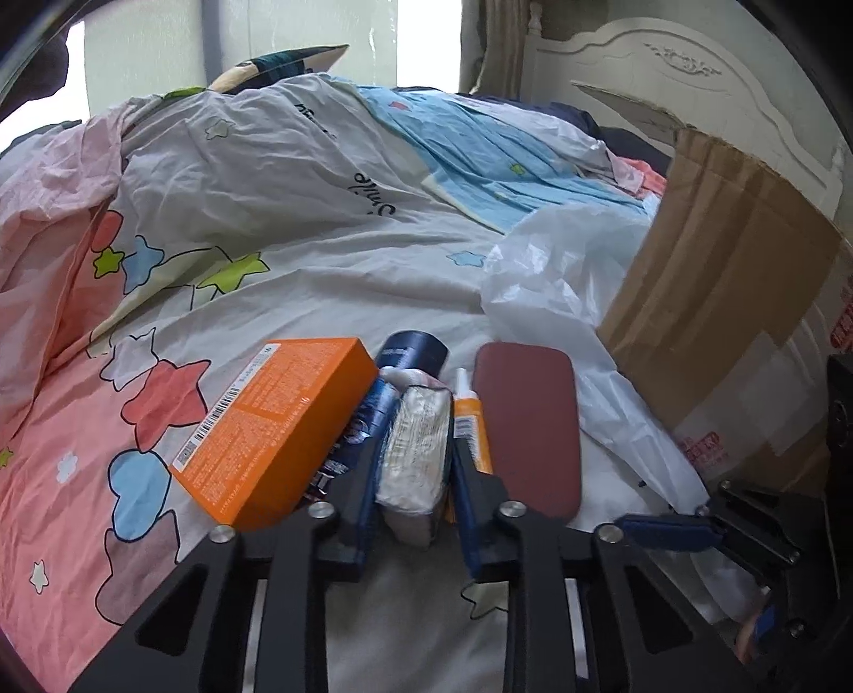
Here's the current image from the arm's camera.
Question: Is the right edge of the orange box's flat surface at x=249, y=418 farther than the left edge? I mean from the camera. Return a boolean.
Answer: false

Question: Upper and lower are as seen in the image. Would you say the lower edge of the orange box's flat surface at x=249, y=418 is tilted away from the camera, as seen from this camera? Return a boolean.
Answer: false

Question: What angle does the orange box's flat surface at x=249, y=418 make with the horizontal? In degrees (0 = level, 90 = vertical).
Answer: 22 degrees

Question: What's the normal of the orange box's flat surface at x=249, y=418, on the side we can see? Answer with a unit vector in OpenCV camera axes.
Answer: (-0.32, -0.73, -0.60)

